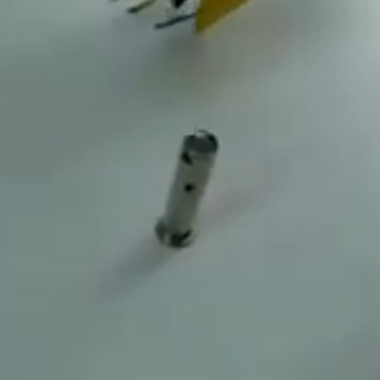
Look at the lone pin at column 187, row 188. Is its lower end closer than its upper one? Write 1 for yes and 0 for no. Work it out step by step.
Ends: lower column 169, row 246; upper column 205, row 130
Axis, upper to lower (right, down, forward): (-0.19, 0.60, 0.78)
Result: 0
